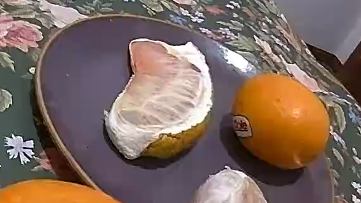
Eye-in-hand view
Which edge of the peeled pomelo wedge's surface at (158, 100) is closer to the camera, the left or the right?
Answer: the left edge
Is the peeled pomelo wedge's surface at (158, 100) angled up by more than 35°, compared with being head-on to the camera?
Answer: yep
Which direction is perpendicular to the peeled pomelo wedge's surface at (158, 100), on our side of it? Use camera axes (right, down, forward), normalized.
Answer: (0.16, -0.80, -0.58)
